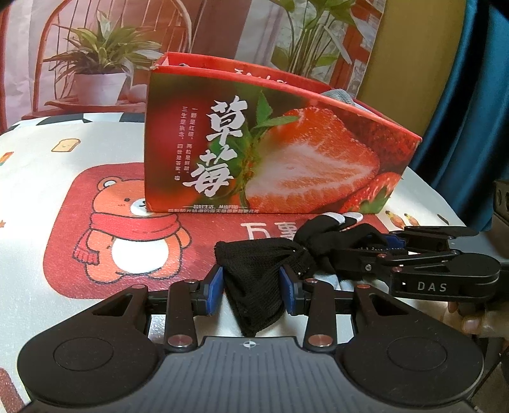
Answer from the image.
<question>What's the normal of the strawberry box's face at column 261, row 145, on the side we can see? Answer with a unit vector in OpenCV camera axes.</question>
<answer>(0.28, 0.63, -0.72)</answer>
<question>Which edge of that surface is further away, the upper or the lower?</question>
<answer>Lower</answer>
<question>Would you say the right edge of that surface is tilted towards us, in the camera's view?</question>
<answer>No</answer>
